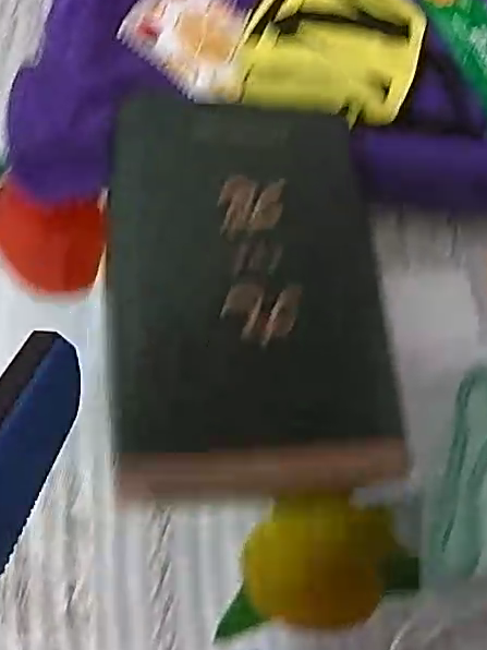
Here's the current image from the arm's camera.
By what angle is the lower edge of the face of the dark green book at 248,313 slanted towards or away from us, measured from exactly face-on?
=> towards by 18 degrees
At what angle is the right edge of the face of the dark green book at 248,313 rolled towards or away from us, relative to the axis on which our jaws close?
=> away by 15 degrees
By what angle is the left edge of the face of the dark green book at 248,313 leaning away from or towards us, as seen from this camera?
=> towards by 13 degrees
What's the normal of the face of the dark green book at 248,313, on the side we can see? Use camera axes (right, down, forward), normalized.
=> (0.20, -0.29, -0.93)
